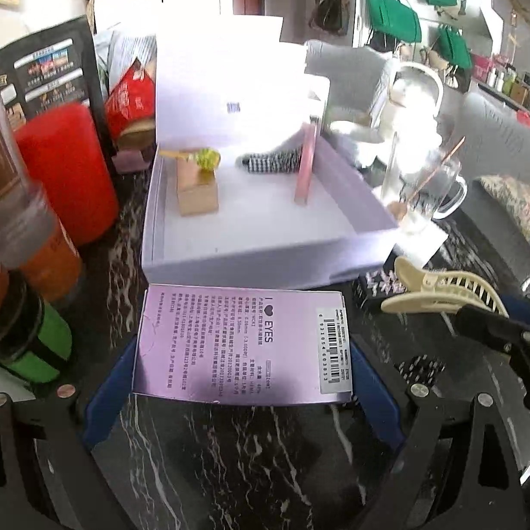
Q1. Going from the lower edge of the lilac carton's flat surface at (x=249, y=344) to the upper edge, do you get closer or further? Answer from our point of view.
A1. Further.

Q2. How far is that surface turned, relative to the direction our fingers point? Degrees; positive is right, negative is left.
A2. 0

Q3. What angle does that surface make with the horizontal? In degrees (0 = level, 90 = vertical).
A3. 11 deg.

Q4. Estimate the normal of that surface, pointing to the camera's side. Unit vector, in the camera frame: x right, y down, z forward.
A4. [0.10, -0.47, -0.88]

